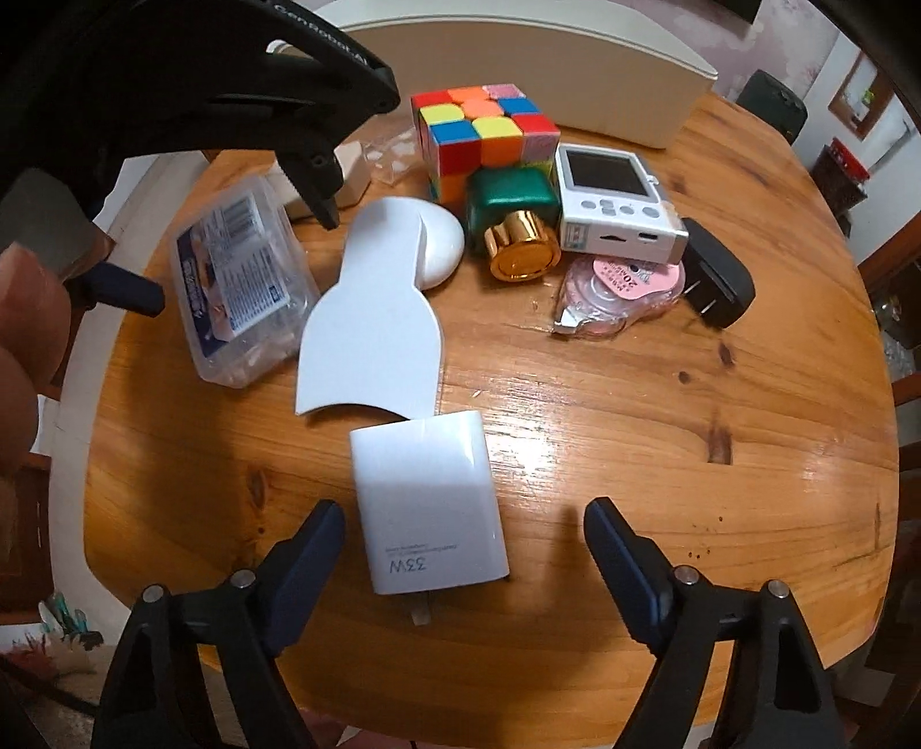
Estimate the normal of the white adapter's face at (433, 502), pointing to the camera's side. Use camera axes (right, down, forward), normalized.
(-0.01, -0.32, -0.95)
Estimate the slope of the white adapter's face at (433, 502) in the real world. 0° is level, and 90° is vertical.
1°
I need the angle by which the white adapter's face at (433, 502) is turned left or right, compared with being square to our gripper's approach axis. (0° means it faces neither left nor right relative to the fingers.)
0°
